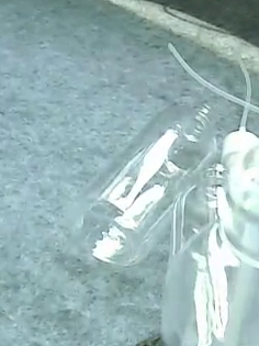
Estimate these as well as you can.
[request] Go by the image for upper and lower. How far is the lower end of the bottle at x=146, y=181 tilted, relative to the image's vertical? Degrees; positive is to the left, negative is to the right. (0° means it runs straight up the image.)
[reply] 36
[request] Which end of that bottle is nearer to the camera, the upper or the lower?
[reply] Lower.
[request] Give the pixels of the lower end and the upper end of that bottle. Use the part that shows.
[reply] x=89, y=260 and x=203, y=102
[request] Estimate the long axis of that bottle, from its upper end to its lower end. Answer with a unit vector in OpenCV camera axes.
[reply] (-0.45, 0.58, -0.68)
